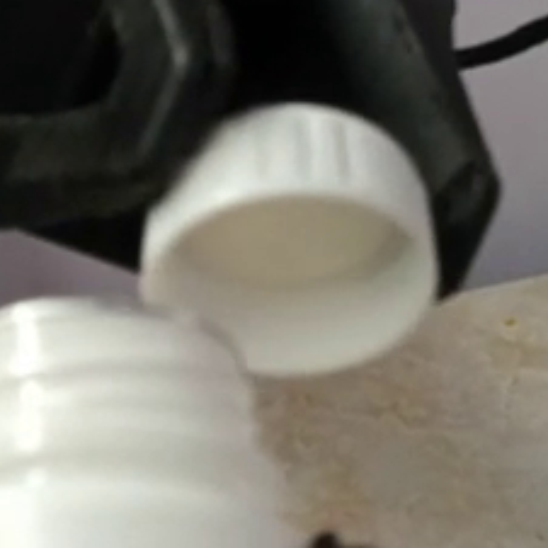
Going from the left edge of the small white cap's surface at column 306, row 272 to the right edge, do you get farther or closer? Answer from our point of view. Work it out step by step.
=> Normal (right, down, forward): (0.10, 0.79, -0.61)
Result: Farther.
